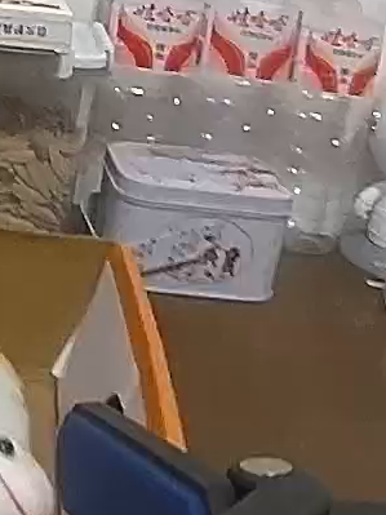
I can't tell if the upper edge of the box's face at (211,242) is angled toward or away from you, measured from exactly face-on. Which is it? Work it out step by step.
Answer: Normal (right, down, forward): (0.28, 0.34, -0.90)
Result: Toward.
